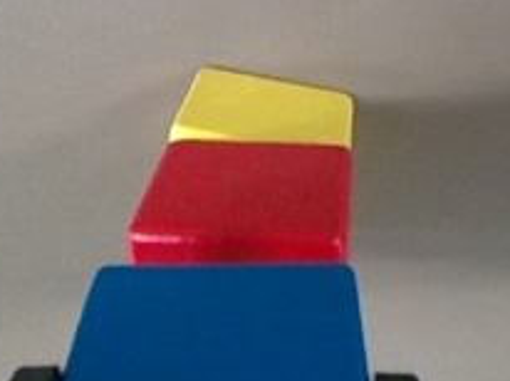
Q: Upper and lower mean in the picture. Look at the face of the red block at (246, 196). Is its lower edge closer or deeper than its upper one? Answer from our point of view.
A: Closer.
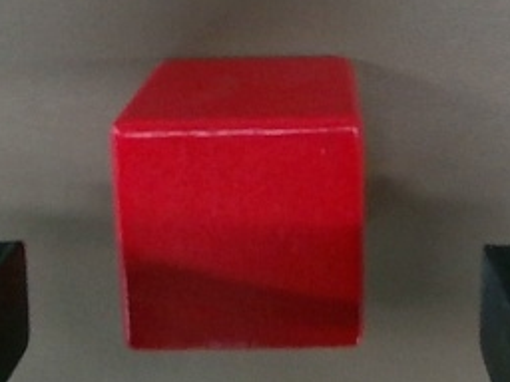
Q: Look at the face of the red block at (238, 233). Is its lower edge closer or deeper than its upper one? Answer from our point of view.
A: Deeper.
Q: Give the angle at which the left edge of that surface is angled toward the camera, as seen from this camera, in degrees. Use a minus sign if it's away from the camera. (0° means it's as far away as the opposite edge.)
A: -7
